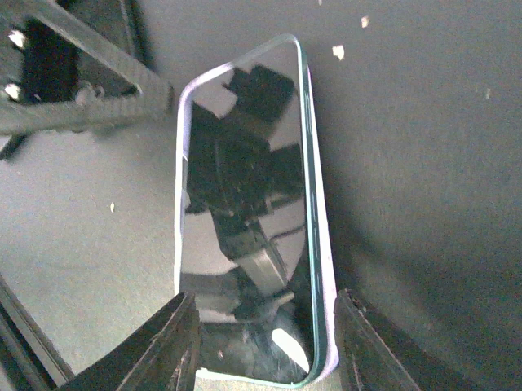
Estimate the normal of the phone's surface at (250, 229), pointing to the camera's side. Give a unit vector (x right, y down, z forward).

[-0.54, -0.25, -0.80]

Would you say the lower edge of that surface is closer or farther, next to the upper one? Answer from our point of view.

Closer.

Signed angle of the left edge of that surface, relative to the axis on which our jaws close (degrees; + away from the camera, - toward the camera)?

32

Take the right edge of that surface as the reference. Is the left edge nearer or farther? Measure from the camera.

Farther.

